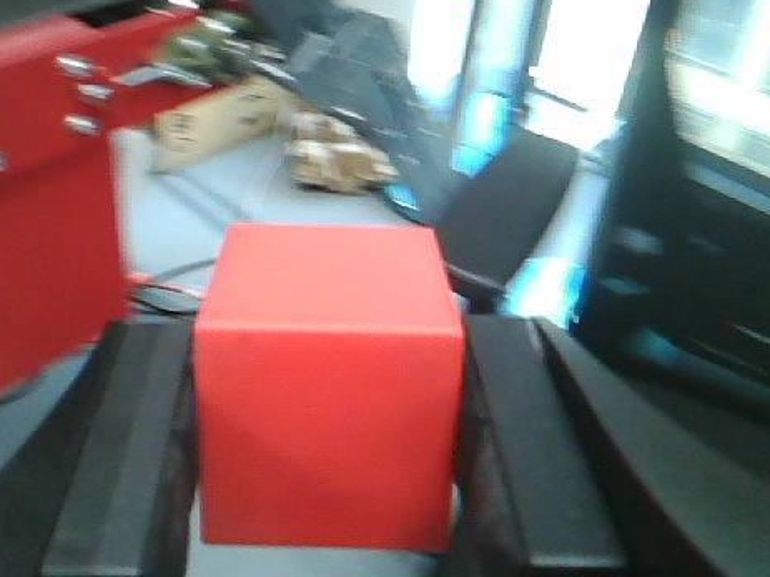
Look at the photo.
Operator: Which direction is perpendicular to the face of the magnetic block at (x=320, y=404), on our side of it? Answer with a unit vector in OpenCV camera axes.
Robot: [0.07, 0.46, -0.89]
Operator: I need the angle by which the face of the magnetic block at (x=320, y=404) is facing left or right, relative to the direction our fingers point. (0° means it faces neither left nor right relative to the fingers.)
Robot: Left by 1 deg.
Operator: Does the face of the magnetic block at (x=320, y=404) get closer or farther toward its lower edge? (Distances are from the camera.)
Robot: Farther.
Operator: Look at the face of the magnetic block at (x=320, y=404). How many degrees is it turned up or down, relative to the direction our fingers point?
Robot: Up by 4 deg.
